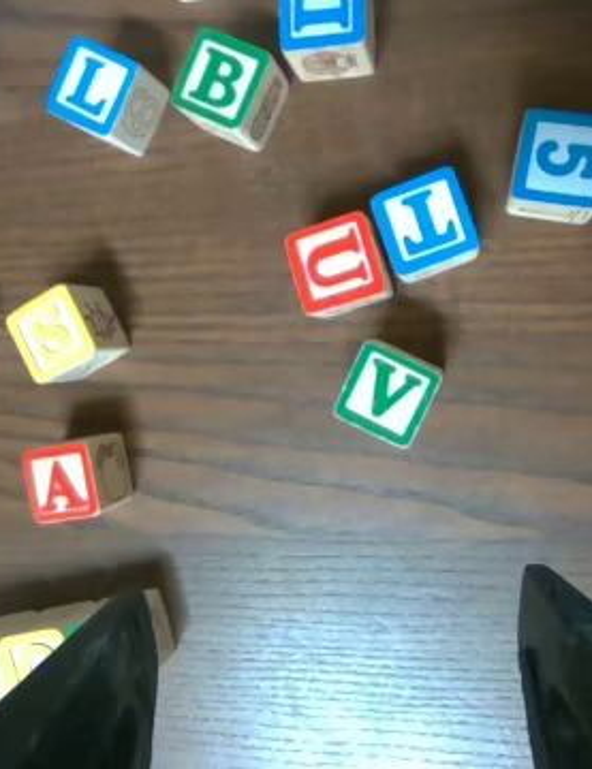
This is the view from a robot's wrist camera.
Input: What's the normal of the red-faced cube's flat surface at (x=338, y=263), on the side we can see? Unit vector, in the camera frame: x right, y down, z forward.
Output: (-0.24, 0.07, -0.97)
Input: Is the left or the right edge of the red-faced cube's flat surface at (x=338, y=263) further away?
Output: The left edge.
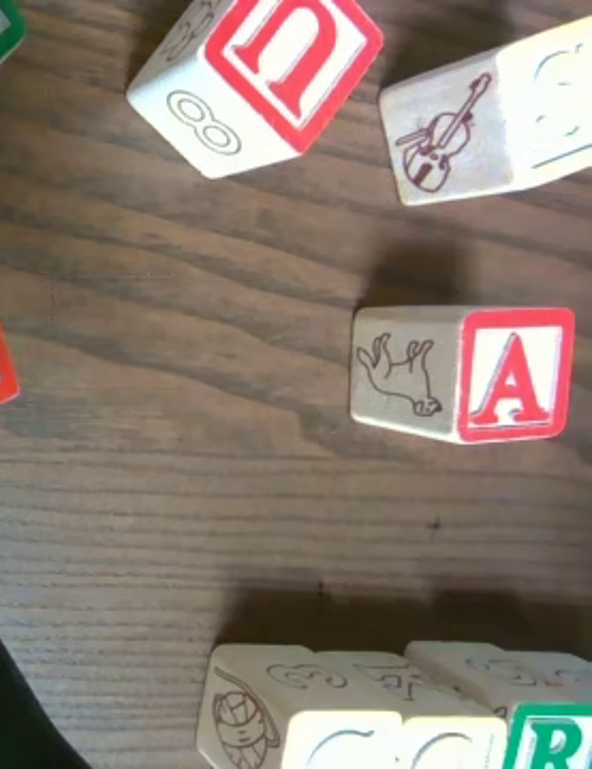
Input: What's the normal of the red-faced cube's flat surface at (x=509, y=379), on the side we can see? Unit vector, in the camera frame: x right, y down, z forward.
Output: (0.62, 0.12, -0.78)
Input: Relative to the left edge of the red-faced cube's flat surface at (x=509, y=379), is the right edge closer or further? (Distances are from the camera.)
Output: Further.
